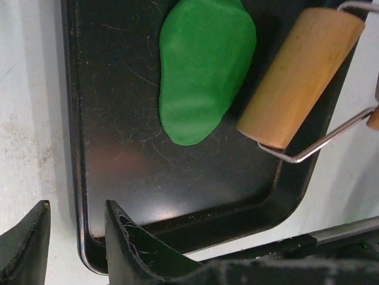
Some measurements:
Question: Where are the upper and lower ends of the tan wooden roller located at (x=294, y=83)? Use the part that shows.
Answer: (x=337, y=10) and (x=259, y=142)

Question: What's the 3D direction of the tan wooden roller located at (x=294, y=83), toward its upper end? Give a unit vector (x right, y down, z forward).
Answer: (0.39, -0.88, -0.27)

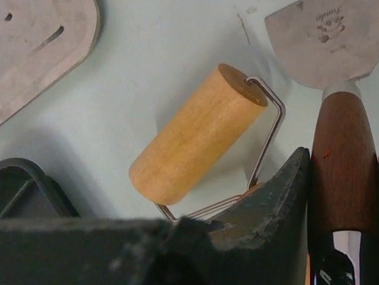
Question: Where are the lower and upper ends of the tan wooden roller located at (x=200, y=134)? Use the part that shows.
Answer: (x=144, y=196) and (x=250, y=79)

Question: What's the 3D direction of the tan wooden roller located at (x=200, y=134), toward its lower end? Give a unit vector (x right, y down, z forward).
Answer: (-0.57, 0.69, 0.45)

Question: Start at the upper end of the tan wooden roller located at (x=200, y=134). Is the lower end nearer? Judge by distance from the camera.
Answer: No.

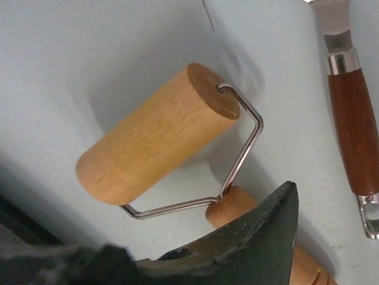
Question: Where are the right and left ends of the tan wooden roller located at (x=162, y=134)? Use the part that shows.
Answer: (x=226, y=84) and (x=88, y=192)

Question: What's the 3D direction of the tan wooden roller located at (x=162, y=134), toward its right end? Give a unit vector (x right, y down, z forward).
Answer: (0.67, -0.56, -0.49)

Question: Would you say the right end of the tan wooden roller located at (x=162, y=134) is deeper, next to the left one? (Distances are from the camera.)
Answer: No.

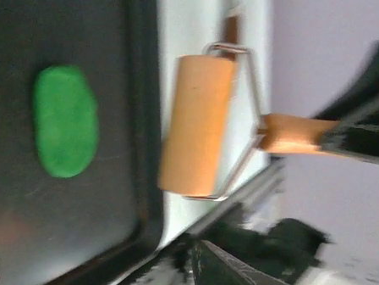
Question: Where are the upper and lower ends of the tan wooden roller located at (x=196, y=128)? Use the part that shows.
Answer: (x=208, y=55) and (x=184, y=195)

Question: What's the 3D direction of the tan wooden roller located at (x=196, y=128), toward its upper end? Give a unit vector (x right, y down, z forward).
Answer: (0.15, -0.99, 0.03)

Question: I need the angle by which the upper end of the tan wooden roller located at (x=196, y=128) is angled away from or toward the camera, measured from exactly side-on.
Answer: 4 deg away from the camera.

